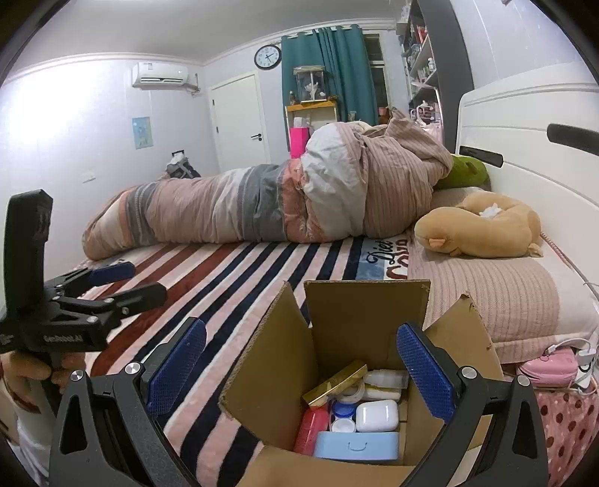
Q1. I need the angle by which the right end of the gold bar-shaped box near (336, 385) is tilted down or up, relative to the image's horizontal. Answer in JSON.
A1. {"direction": "up", "degrees": 34}

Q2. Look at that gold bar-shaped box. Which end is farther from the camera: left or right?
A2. Right

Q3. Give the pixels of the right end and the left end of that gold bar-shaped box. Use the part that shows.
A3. (365, 363) and (305, 404)

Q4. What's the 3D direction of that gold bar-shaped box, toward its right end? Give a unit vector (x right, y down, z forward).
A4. [0.84, -0.35, 0.41]

